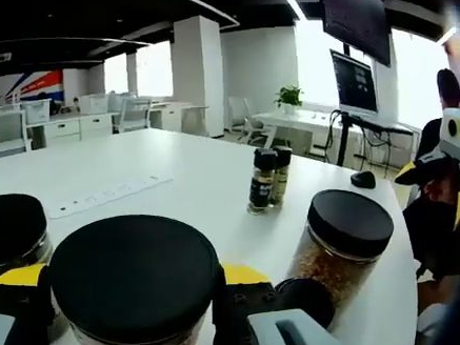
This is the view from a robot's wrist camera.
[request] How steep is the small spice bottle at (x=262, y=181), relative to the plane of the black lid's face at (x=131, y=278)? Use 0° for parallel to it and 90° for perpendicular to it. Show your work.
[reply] Ends: upper (x=266, y=149); lower (x=256, y=213)
Axis, lower to upper (right, down, forward): (0.10, -0.94, -0.33)
Other normal: (0.11, -0.92, -0.38)
Result: 87 degrees
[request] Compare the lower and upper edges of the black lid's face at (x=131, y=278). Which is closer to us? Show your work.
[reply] Normal (right, down, forward): (0.11, -0.92, -0.38)
Result: lower
